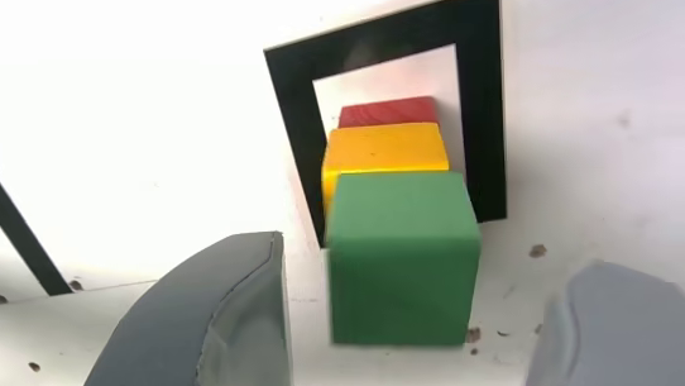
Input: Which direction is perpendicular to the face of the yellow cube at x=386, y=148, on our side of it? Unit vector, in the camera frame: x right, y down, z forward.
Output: x=-0.06, y=-0.89, z=-0.46
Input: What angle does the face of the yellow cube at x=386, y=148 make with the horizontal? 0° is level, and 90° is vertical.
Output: 89°.
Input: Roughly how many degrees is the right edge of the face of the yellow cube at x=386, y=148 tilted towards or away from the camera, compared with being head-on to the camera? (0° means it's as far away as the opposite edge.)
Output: 4° towards the camera.
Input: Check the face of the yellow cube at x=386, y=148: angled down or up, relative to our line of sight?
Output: Up.
